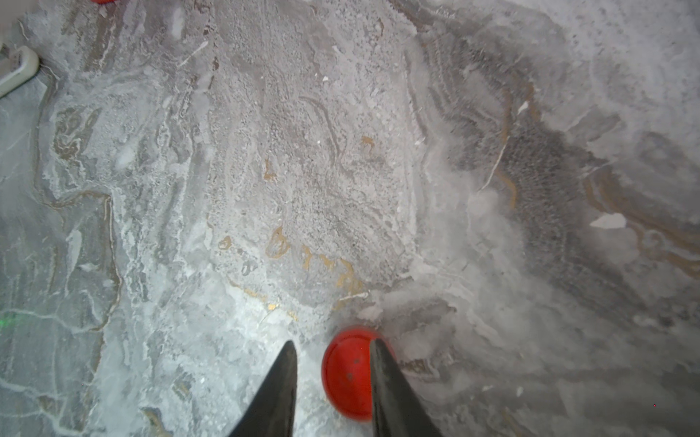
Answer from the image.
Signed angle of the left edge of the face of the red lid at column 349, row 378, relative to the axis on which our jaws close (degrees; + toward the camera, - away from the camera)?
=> -11
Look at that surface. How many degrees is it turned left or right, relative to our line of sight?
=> 9° left.
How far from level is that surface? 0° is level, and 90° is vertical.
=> 3°.
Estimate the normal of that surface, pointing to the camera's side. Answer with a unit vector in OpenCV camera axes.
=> x=-0.14, y=-0.27, z=-0.95
